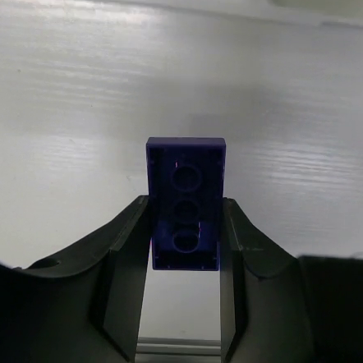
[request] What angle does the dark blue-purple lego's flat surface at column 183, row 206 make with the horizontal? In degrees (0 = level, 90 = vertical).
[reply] 5 deg
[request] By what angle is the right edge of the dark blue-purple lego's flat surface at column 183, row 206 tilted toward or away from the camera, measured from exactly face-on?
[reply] Toward the camera by 2 deg
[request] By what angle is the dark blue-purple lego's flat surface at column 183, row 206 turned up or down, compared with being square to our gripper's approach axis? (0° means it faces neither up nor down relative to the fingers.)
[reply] Up by 29 deg
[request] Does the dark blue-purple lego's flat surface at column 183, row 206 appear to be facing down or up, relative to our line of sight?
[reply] Down
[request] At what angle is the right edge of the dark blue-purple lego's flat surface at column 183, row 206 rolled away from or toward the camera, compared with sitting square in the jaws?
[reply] Away from the camera by 1 deg
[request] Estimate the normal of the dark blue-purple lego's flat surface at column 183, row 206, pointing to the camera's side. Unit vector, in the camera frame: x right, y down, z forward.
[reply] [-0.03, 0.40, -0.92]
